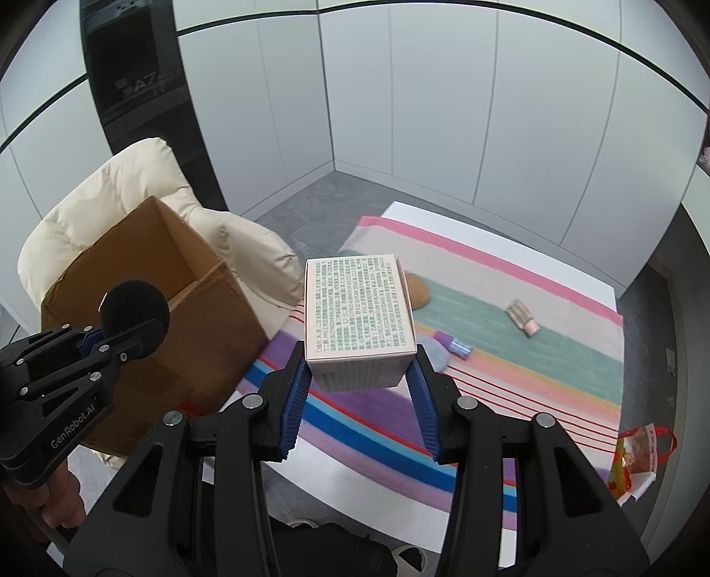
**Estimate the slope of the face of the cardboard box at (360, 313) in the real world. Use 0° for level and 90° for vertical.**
7°

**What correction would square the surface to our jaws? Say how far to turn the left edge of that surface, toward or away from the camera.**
Turn it 1° away from the camera

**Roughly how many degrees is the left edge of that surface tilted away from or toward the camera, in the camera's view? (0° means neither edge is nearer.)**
3° toward

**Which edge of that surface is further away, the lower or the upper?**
Upper

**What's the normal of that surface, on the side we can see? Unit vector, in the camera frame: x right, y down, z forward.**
[0.02, -0.56, -0.83]

